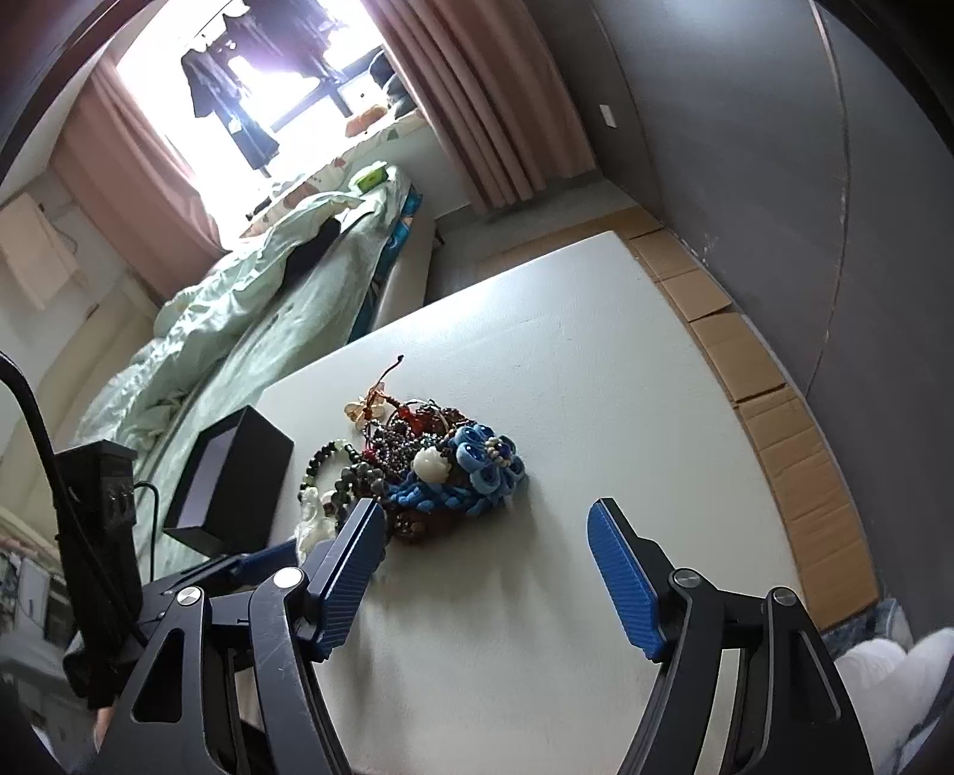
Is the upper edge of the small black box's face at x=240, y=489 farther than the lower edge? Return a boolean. true
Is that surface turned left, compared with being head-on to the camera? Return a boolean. false
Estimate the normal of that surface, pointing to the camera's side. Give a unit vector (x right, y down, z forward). x=0.91, y=-0.28, z=-0.30
